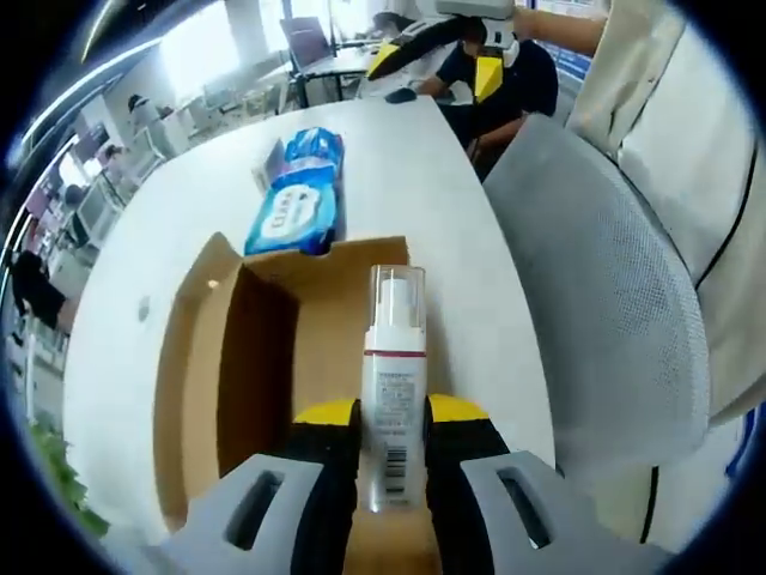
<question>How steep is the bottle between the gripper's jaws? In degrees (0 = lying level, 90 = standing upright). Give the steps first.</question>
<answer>Ends: lower [389, 512]; upper [396, 265]
Axis, upper to lower (right, down, forward): [-0.05, 0.91, -0.41]
Up: [-0.08, -0.50, -0.86]
Result: 6°.</answer>
